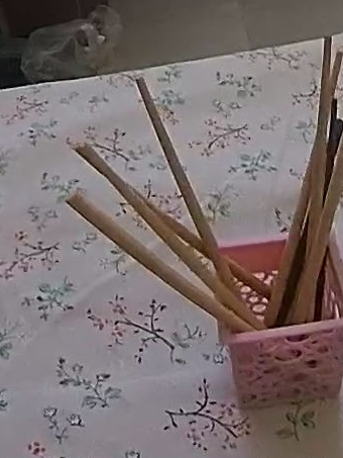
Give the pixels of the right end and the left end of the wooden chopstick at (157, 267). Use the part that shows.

(250, 333) and (69, 195)

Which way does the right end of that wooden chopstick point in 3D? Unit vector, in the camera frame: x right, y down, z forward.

(0.63, 0.54, 0.56)

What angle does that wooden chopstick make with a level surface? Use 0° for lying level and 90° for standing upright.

57°.

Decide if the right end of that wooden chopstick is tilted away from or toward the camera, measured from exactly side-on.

Away.

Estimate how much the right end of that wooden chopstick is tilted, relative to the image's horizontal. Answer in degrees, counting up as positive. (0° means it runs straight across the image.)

-37

